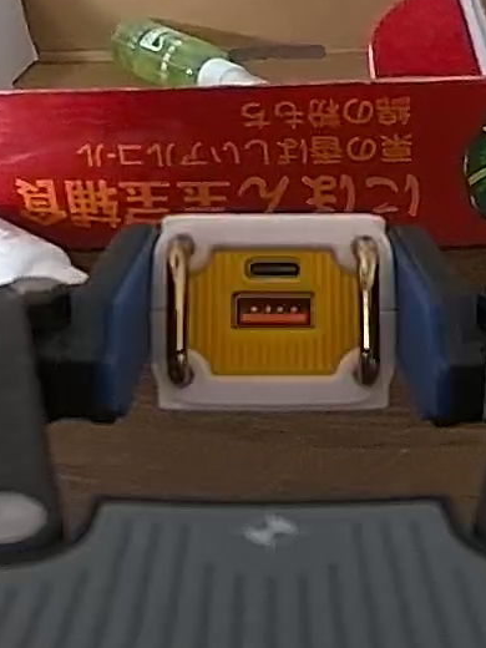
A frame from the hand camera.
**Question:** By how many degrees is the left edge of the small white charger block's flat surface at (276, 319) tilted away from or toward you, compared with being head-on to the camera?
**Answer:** 3° toward

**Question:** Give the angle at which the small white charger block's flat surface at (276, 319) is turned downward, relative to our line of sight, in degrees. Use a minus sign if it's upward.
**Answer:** -6

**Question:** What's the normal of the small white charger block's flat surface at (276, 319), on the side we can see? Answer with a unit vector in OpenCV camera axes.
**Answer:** x=0.01, y=-0.11, z=-0.99

